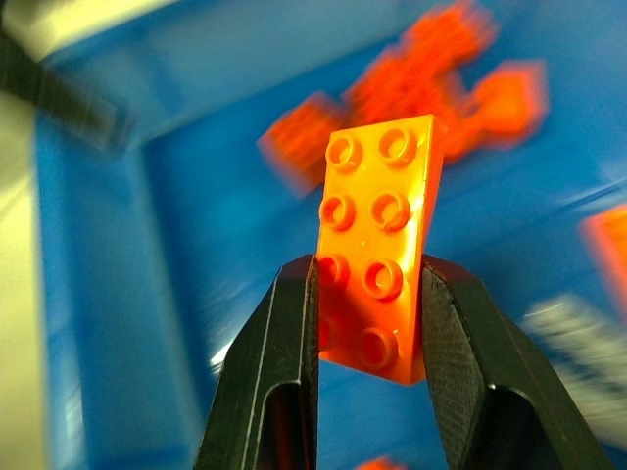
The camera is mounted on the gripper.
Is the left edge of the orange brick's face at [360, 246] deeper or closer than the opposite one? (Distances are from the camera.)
deeper
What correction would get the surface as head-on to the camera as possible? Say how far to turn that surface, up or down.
turn it 11 degrees down
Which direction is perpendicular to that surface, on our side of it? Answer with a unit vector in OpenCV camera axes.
(-0.54, -0.20, -0.81)
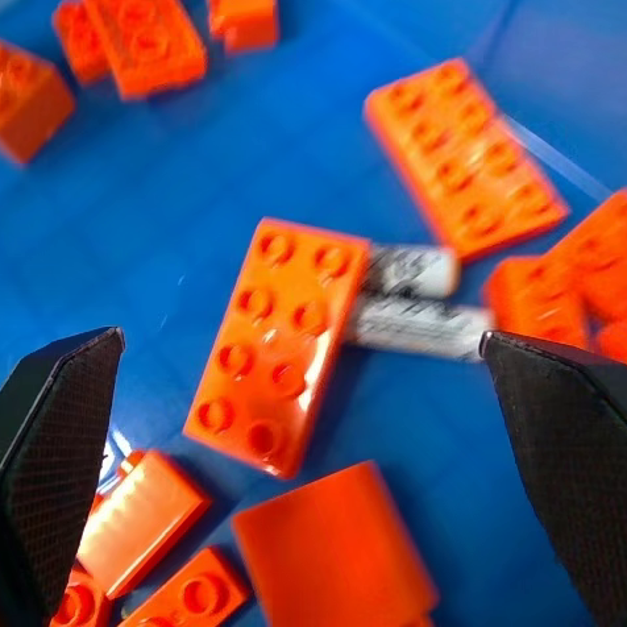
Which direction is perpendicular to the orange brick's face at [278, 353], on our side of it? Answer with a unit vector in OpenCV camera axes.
(-0.10, -0.25, -0.96)
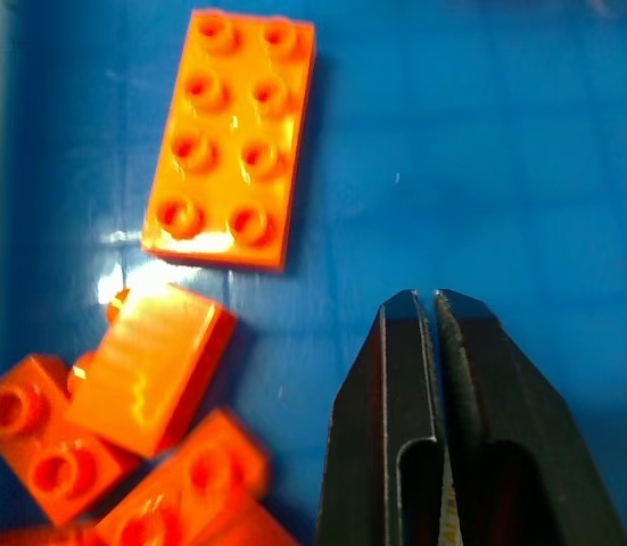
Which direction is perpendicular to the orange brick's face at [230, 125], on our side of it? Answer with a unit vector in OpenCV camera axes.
(0.01, -0.19, -0.98)
